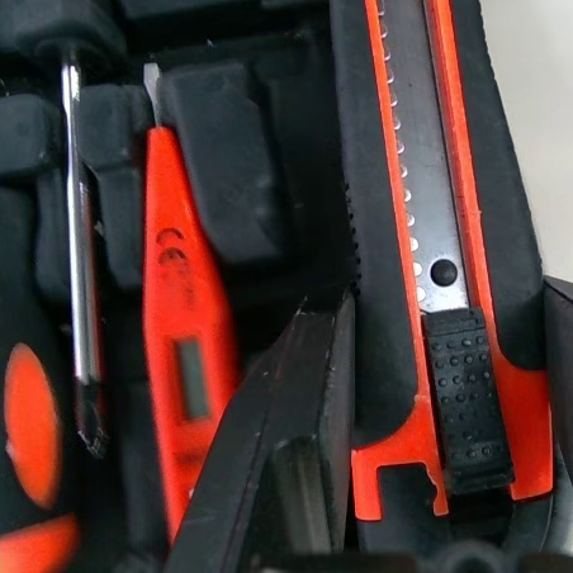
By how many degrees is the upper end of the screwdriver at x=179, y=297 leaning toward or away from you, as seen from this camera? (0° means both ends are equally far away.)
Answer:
20° away
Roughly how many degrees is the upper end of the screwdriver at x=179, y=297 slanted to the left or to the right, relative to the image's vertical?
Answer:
5° left
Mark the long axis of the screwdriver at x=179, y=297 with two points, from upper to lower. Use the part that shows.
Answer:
x=161, y=65 and x=201, y=533
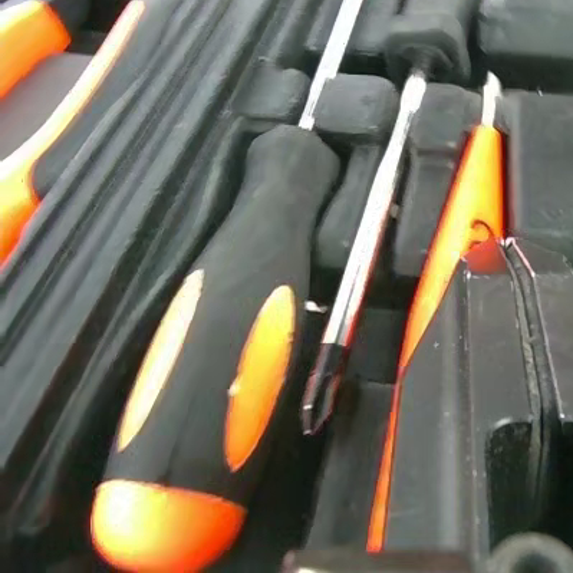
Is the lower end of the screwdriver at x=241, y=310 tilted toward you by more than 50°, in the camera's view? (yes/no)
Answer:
no
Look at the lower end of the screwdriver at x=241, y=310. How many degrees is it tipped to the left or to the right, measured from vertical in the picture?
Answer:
20° left
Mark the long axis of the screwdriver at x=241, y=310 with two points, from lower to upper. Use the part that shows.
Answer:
x=145, y=571 and x=321, y=94
